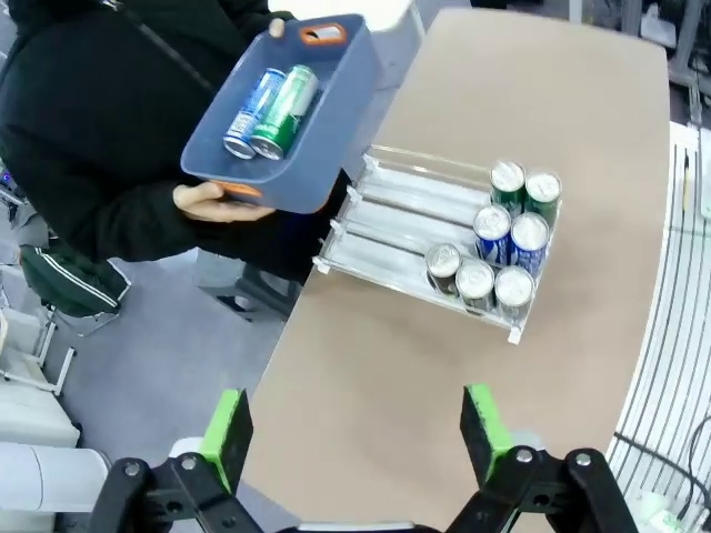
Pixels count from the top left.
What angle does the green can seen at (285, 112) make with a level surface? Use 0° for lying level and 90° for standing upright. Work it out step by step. Ends: upper (309, 68); lower (263, 156)
Axis, lower to upper (right, down, forward): (0.34, -0.92, 0.20)
Up: (-0.34, -0.32, -0.89)
Result: 0 degrees
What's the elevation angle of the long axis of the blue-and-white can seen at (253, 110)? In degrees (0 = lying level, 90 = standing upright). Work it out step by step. Ends: upper (278, 70); lower (228, 152)
Axis, lower to upper (right, down, forward): (0.40, -0.90, 0.16)
Up: (-0.34, -0.32, -0.89)
Result: 1 degree
